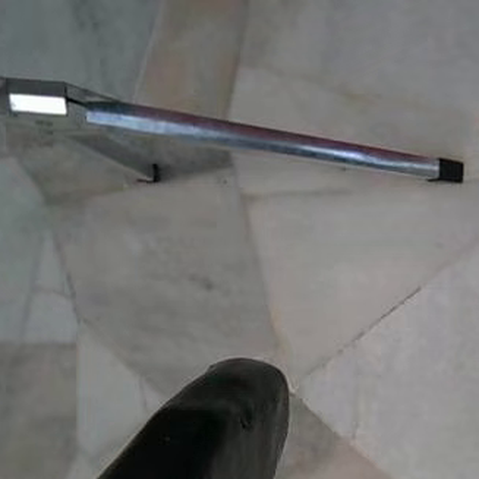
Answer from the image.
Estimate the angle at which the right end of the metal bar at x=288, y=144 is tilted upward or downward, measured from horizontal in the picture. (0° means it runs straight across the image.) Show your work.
Ends: right x=463, y=172; left x=84, y=111
Result: 9° down

